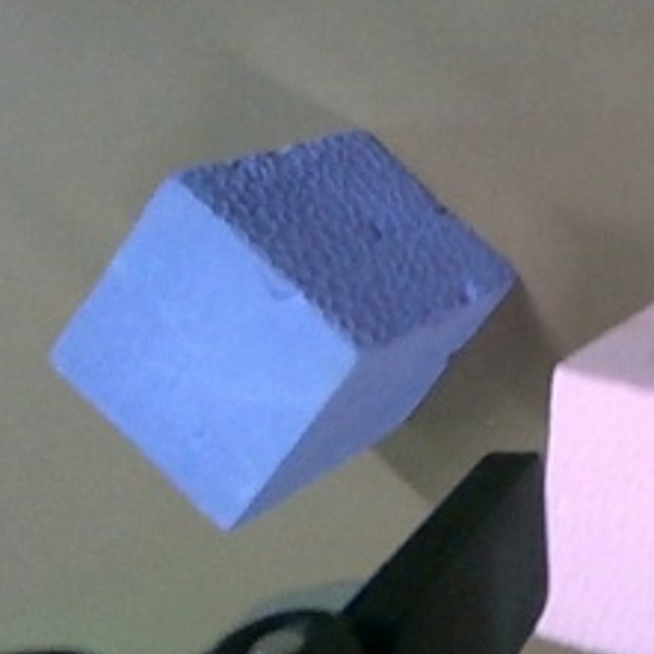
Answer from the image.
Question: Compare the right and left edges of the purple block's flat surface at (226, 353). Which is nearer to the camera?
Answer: the right edge

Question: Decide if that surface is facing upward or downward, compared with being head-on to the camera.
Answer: downward

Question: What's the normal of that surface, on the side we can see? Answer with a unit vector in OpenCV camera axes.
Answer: x=-0.63, y=0.29, z=-0.72

